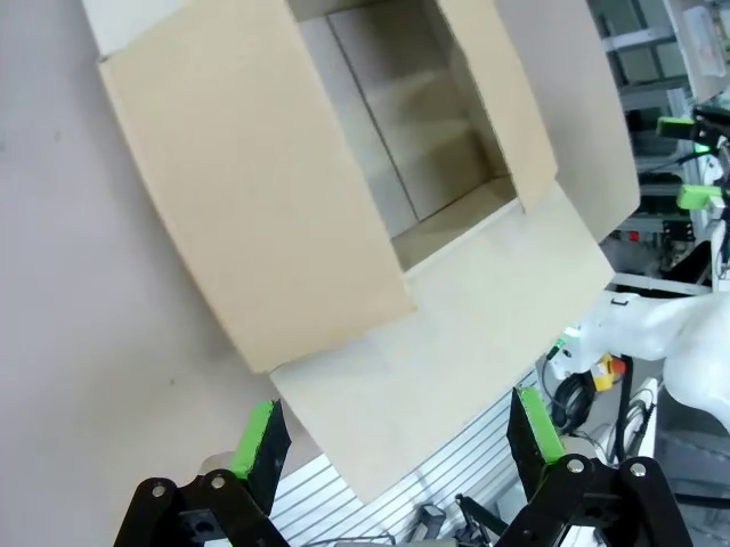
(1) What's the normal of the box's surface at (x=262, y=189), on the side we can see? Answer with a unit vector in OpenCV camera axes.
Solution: x=0.00, y=0.30, z=-0.96
